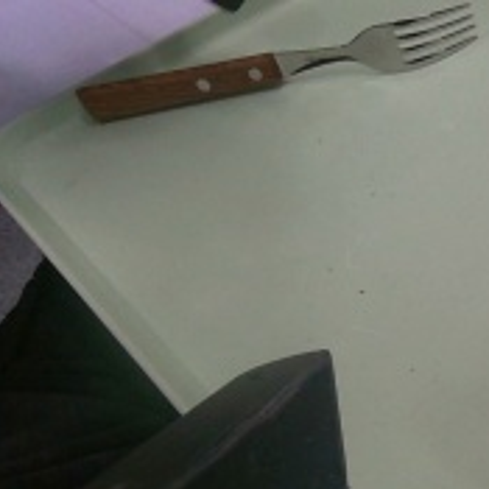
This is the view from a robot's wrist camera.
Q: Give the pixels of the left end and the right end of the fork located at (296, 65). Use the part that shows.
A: (83, 106) and (475, 30)
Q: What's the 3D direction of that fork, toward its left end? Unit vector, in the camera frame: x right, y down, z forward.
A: x=-0.92, y=0.28, z=0.29
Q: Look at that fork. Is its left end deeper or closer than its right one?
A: deeper
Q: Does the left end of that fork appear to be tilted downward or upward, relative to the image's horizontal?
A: down
